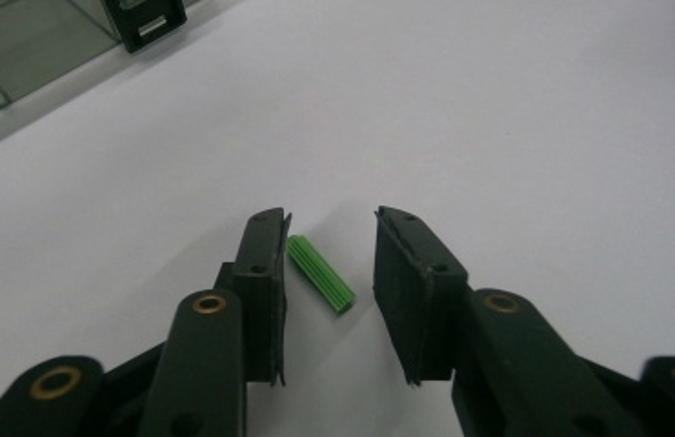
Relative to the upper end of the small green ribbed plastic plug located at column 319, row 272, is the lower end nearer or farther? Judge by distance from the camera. nearer
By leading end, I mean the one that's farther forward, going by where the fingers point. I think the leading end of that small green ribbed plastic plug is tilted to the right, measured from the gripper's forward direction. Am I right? no
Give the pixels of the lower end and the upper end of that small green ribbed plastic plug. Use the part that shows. column 349, row 307 and column 289, row 237
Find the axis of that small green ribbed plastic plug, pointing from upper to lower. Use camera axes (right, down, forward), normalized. [0.65, 0.71, -0.26]
